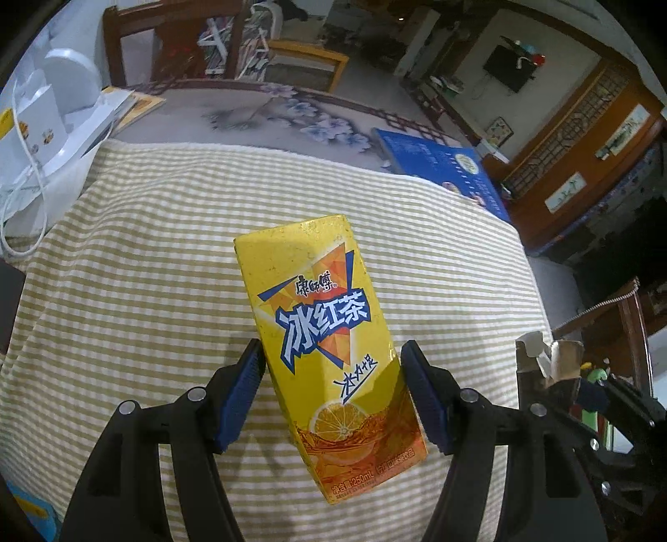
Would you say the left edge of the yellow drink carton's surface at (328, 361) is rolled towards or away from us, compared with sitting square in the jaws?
towards

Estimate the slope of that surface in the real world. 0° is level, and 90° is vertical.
14°

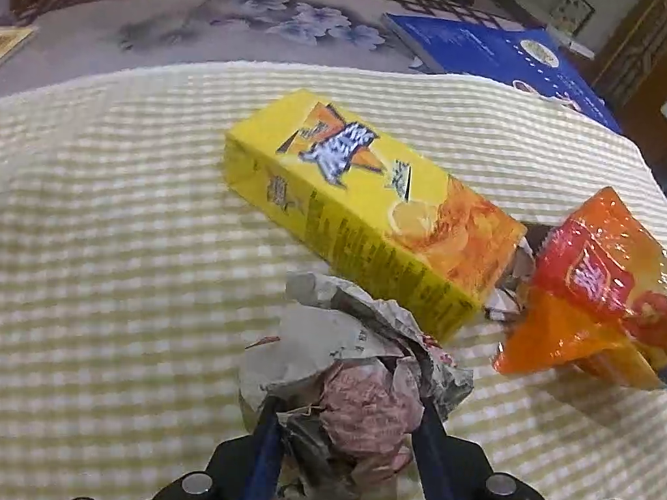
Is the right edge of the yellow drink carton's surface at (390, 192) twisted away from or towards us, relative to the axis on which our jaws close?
away

